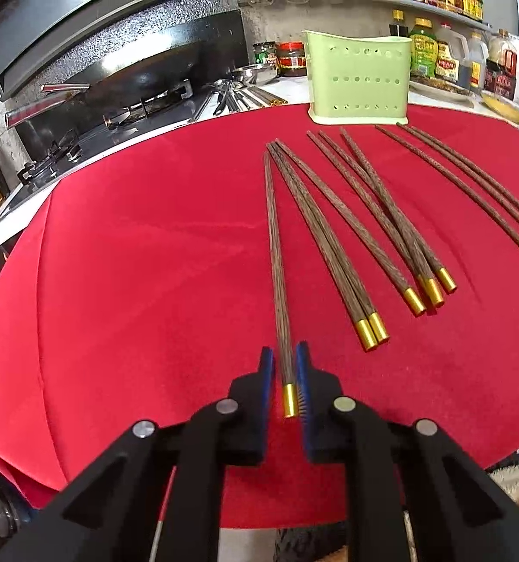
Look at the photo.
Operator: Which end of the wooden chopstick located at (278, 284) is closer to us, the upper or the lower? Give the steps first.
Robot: Ends: upper (266, 152); lower (292, 417)
Axis, lower to upper (right, down, forward): (-0.03, -0.79, 0.61)
Result: The lower end.
